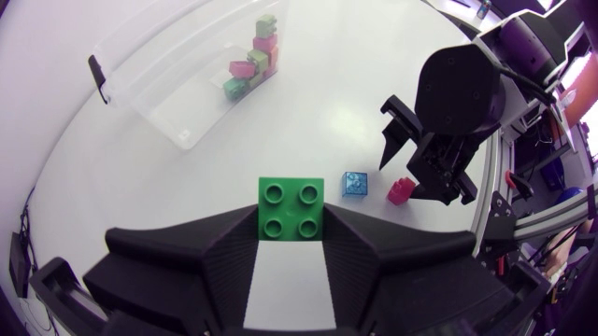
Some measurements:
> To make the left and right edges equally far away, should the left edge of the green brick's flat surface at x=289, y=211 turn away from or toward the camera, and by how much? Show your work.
Normal (right, down, forward): [0.05, -0.11, -0.99]
Result: Turn it away from the camera by 1 degree.
